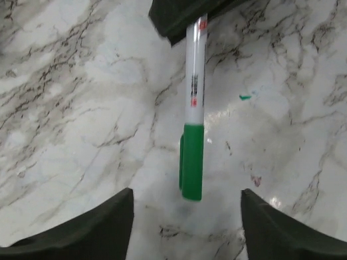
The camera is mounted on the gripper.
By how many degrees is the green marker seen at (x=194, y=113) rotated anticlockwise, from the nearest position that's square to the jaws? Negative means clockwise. -2
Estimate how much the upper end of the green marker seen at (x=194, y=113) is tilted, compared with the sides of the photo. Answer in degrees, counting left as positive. -1
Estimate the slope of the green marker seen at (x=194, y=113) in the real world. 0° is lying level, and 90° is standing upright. 17°.
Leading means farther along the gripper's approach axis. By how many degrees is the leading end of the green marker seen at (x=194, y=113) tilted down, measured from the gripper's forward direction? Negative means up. -48
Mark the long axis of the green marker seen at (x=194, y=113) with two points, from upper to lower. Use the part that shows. (x=196, y=14) and (x=192, y=201)
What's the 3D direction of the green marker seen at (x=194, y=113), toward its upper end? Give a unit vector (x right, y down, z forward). x=0.02, y=-1.00, z=-0.03
